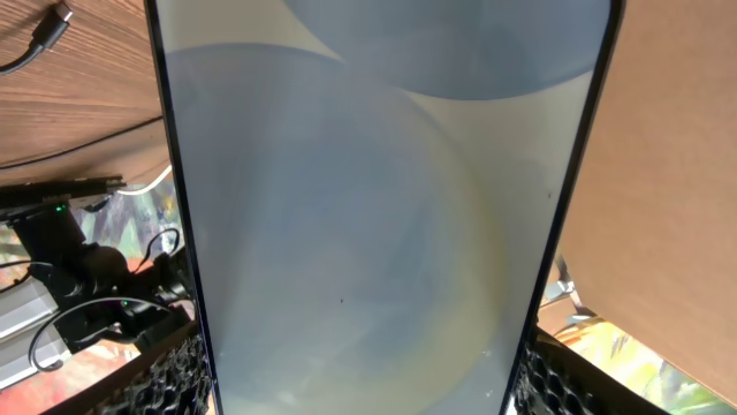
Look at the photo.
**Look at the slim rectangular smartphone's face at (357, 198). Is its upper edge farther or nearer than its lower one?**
nearer

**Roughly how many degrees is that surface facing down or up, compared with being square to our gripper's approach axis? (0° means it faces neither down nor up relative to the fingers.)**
up by 5°

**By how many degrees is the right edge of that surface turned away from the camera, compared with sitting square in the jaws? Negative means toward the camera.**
-2

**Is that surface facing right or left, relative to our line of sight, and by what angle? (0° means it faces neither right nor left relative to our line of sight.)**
left by 4°

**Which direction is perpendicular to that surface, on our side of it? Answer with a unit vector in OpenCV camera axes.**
x=-0.04, y=0.36, z=-0.93

